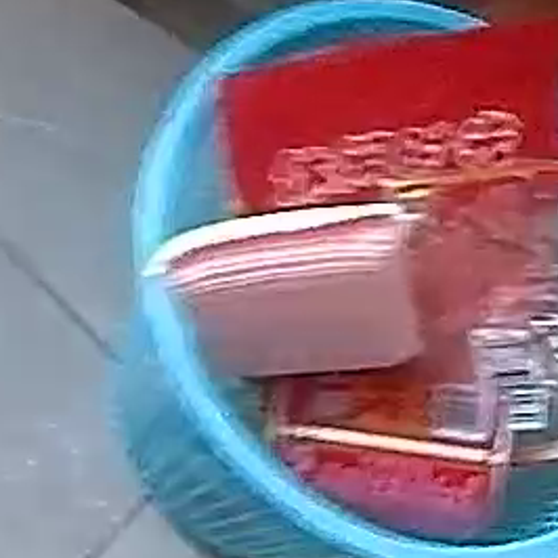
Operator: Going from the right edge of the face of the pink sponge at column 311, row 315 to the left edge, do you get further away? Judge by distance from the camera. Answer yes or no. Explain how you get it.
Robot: Normal (right, down, forward): [0.21, 0.81, -0.55]
Result: no
